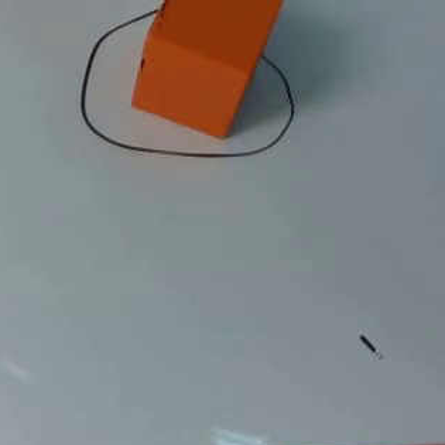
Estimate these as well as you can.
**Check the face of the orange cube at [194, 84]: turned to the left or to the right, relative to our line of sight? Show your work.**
Normal (right, down, forward): [-0.26, 0.78, -0.56]
Result: left

